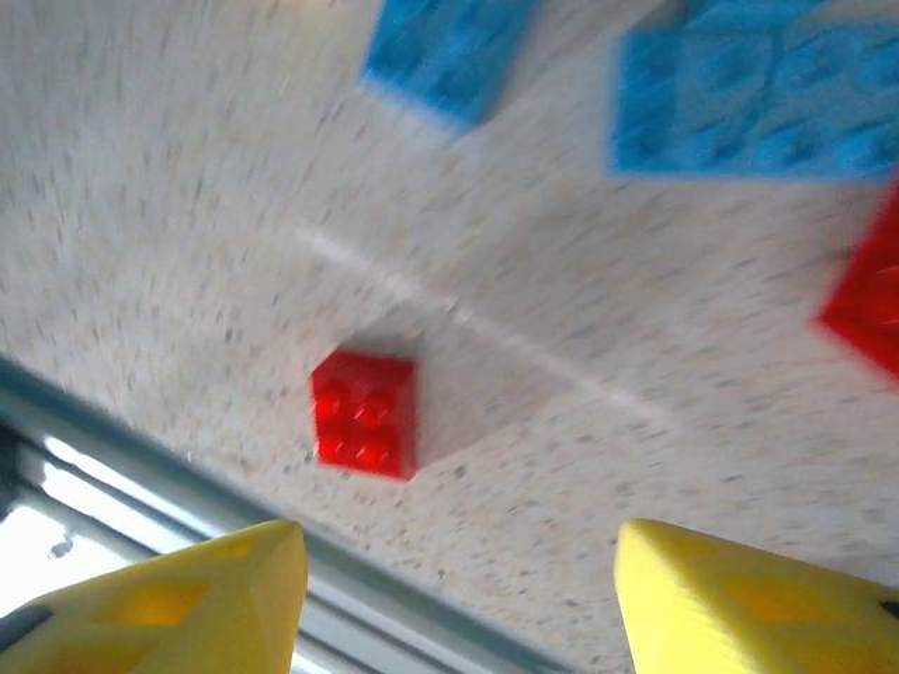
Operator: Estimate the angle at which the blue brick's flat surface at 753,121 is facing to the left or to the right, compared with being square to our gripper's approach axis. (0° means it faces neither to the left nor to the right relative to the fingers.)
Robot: 14 degrees left
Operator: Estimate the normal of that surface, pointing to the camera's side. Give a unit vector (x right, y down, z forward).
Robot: (-0.26, 0.40, -0.88)
